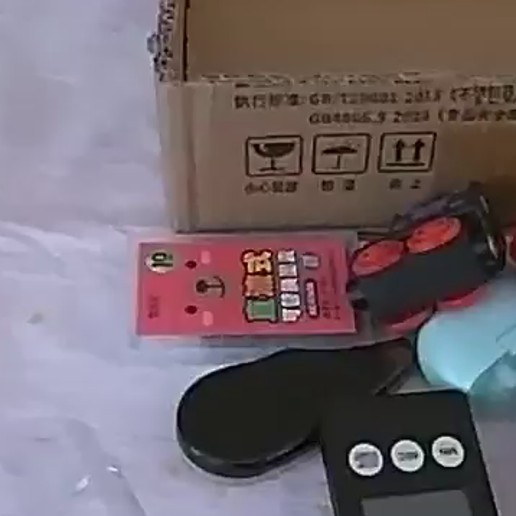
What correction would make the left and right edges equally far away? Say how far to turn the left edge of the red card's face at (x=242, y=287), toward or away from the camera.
turn it 1 degree away from the camera
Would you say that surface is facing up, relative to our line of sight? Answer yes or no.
yes
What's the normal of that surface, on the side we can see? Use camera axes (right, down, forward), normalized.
x=0.02, y=-0.67, z=-0.74
